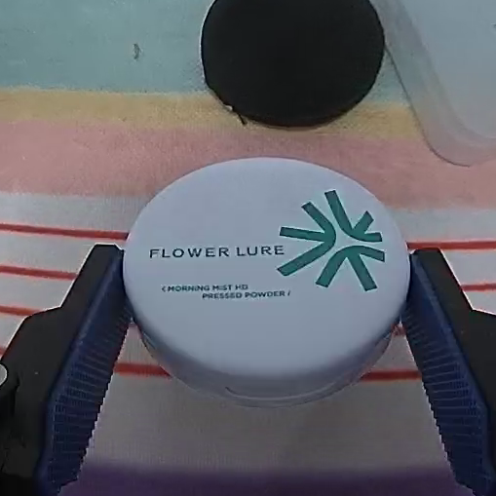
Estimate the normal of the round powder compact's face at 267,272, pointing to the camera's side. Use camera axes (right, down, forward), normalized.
x=-0.01, y=-0.49, z=-0.87
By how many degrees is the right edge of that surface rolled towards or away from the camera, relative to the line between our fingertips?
0 degrees
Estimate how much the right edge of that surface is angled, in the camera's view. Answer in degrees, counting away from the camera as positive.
1
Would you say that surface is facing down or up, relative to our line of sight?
up
